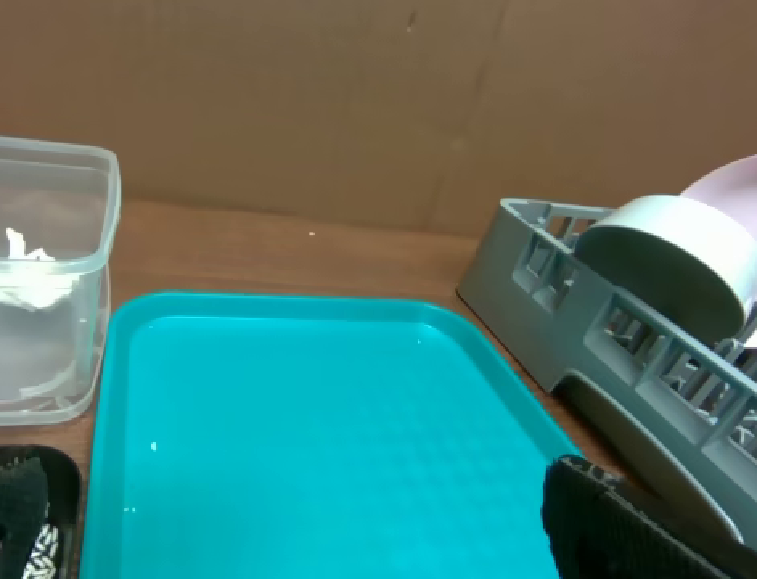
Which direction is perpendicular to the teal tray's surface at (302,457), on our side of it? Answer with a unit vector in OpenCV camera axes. [0.28, -0.84, -0.47]
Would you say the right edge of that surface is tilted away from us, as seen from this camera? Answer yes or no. Yes
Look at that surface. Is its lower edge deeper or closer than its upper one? Closer
